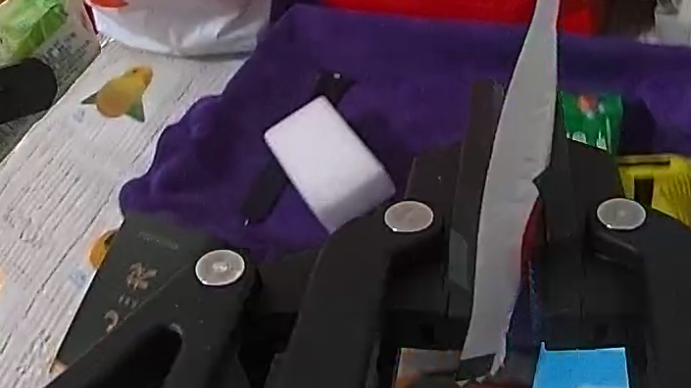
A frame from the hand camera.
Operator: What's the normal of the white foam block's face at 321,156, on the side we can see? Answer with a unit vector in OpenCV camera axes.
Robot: [-0.30, -0.48, -0.82]
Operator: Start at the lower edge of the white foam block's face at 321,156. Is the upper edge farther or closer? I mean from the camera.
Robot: farther
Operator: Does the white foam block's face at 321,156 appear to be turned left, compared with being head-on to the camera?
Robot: yes
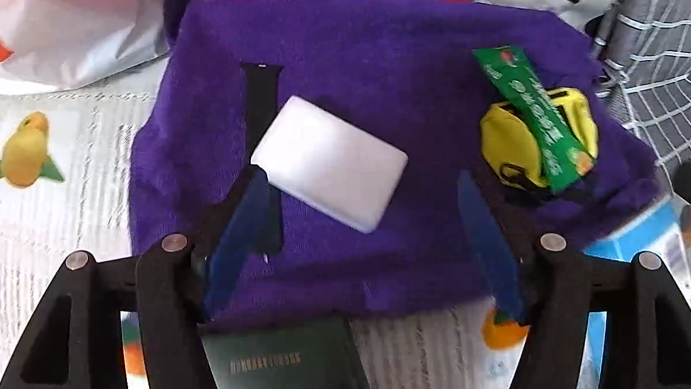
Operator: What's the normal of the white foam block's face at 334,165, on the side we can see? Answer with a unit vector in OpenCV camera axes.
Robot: [0.16, -0.19, -0.97]
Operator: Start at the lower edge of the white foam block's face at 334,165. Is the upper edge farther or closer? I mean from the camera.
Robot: farther
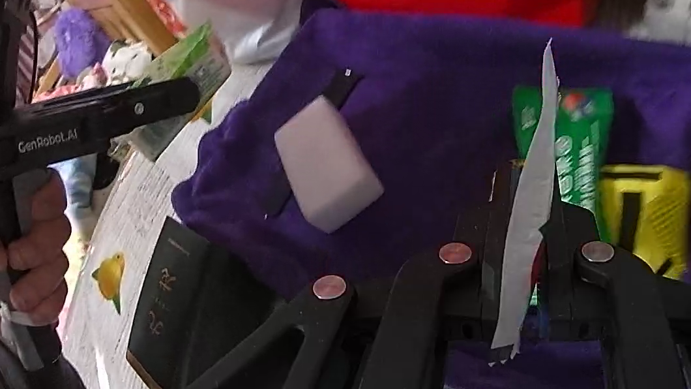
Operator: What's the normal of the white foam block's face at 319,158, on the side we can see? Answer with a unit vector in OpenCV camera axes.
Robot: [-0.50, -0.35, -0.80]
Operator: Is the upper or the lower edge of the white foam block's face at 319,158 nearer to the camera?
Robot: lower
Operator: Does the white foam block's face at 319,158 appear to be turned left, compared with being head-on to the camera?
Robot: yes
